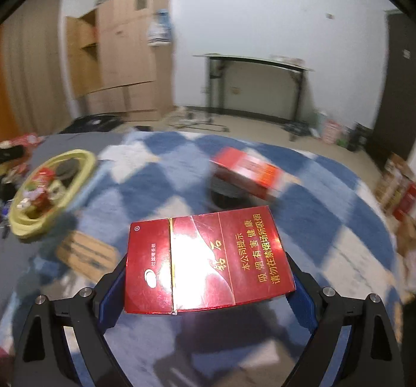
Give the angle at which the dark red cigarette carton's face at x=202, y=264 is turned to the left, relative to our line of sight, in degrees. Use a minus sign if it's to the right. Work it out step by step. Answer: Normal (right, down, forward): x=-0.07, y=-0.64, z=-0.76
Result: 6
